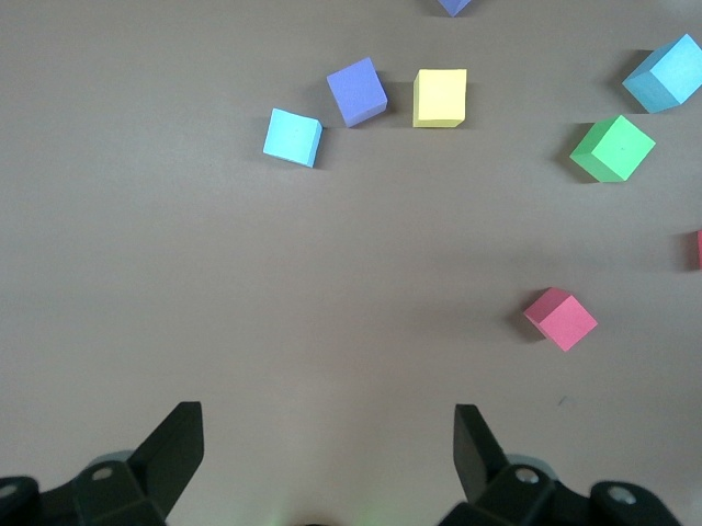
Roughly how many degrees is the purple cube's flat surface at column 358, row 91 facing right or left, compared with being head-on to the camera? 1 degree left
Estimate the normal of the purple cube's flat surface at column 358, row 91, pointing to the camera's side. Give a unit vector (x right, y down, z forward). (-0.03, 0.16, -0.99)
